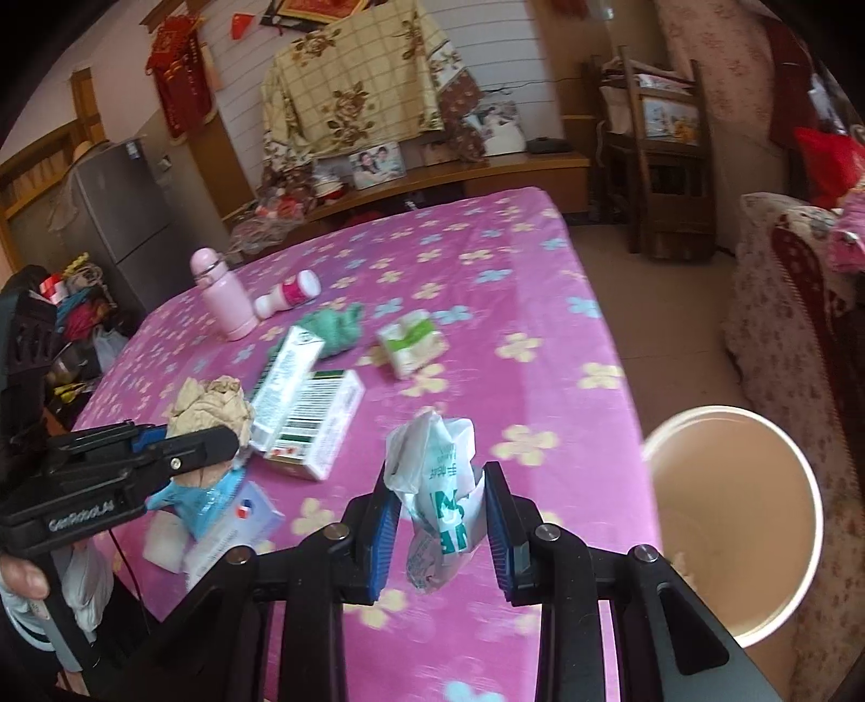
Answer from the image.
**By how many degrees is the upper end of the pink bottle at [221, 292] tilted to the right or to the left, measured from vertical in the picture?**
29° left.

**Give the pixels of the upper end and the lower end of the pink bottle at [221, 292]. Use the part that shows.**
[199, 249] and [246, 334]

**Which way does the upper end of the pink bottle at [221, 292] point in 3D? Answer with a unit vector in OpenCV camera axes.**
x=-0.28, y=-0.79, z=-0.54

